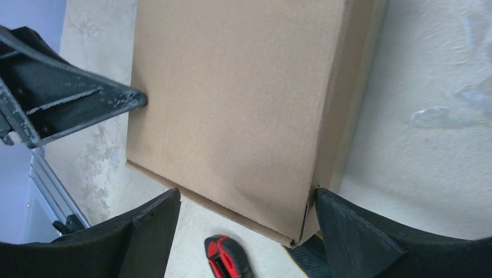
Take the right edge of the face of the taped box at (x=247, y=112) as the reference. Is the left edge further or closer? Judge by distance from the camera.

further

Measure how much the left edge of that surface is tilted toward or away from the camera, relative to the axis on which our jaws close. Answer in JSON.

{"direction": "away", "degrees": 36}

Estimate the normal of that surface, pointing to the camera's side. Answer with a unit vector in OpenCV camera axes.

[-0.59, 0.04, -0.80]

